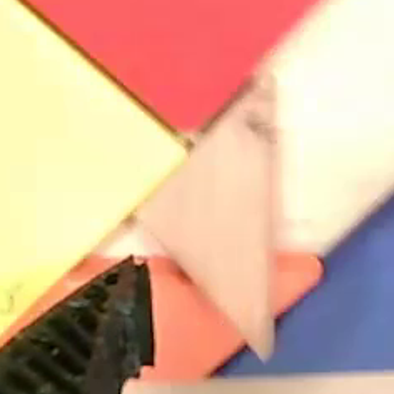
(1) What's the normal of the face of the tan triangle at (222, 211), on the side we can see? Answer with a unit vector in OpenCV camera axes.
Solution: (-0.05, 0.42, -0.91)
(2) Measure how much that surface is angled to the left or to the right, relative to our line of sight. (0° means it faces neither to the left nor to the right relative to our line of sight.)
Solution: to the left by 1 degree
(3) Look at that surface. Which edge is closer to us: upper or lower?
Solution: the upper edge
